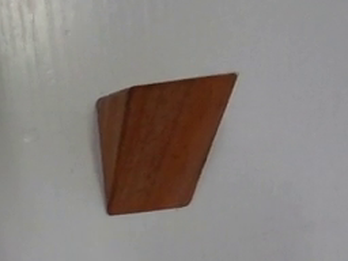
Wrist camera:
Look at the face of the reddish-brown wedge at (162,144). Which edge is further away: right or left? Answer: right
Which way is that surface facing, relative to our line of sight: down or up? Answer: down
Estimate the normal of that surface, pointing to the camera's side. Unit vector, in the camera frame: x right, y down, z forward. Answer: [0.29, 0.71, -0.65]
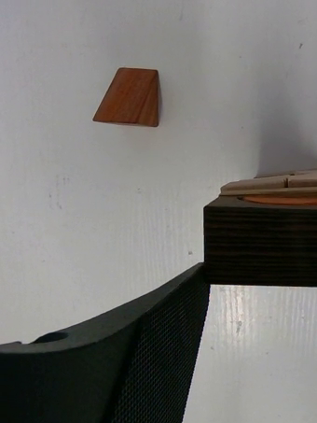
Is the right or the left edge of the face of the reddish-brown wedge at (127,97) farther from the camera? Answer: left
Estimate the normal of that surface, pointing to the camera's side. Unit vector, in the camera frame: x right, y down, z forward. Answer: [-0.22, -0.58, -0.79]
